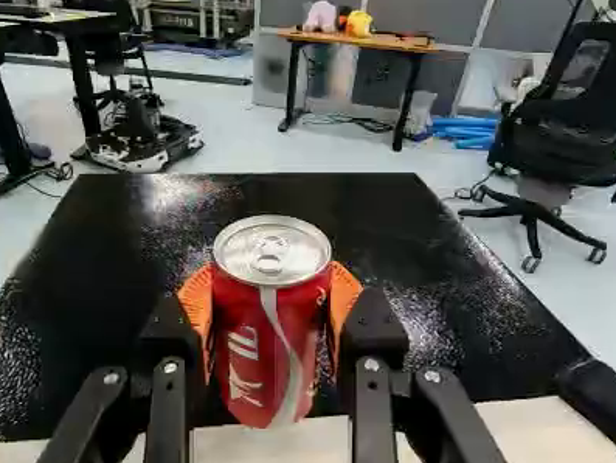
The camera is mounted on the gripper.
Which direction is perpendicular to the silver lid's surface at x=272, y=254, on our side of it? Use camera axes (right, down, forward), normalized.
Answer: (0.08, -0.82, -0.56)
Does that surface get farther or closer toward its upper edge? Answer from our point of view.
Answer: farther
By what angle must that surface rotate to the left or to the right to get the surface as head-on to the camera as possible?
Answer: turn it 3 deg left
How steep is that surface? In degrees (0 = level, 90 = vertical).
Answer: 2 deg
